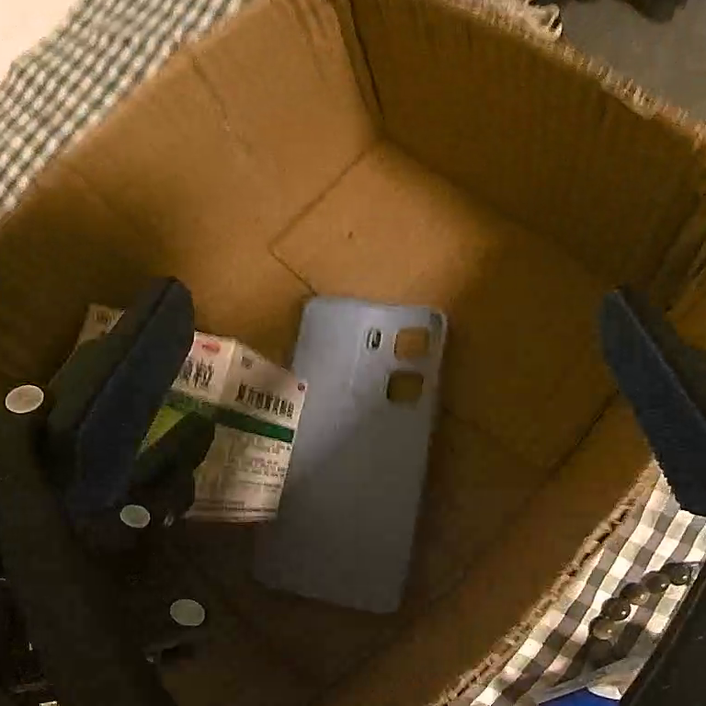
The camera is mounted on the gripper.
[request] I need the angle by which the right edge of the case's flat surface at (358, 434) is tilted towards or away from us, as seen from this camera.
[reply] 9 deg towards us
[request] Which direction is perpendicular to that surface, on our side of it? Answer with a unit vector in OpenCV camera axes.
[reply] (-0.17, -0.27, -0.95)
